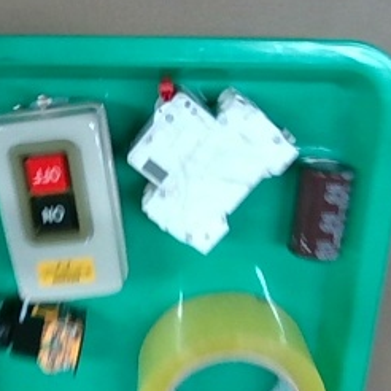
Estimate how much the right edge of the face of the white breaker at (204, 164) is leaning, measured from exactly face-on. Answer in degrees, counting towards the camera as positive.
-4
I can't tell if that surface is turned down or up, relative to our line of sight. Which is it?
Down
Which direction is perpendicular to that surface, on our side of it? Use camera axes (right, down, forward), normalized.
[0.05, 0.31, -0.95]
